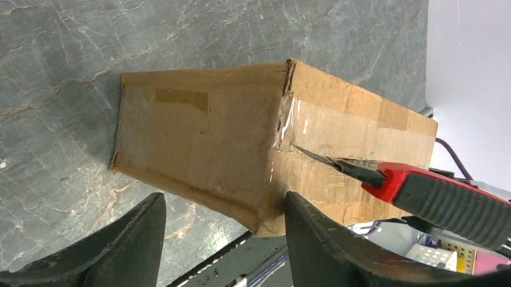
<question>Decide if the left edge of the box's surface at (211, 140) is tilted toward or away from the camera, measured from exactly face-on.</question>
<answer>Away from the camera.</answer>
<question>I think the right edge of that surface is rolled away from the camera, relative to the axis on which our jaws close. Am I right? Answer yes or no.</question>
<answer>No.</answer>
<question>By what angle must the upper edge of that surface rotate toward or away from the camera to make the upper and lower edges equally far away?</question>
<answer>Turn it toward the camera by 7°.</answer>
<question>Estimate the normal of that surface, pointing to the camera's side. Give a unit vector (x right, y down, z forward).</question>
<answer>x=-0.70, y=-0.08, z=-0.71</answer>
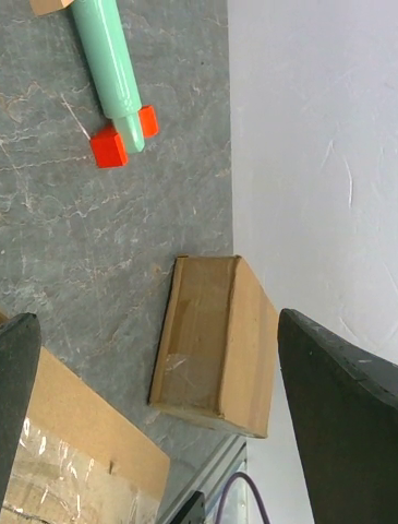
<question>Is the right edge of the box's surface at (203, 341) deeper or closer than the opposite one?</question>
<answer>Closer.</answer>
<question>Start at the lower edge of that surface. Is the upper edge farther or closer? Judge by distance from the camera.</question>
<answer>Farther.</answer>
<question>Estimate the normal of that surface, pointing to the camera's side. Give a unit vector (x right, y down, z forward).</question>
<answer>x=-0.35, y=-0.40, z=-0.85</answer>
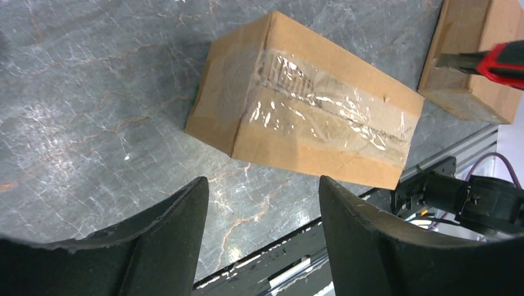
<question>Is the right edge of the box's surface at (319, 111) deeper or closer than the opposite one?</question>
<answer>Deeper.</answer>
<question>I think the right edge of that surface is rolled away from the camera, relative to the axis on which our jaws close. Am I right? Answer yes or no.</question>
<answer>Yes.</answer>
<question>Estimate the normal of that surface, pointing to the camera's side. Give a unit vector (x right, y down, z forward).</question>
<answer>x=0.48, y=0.18, z=-0.86</answer>
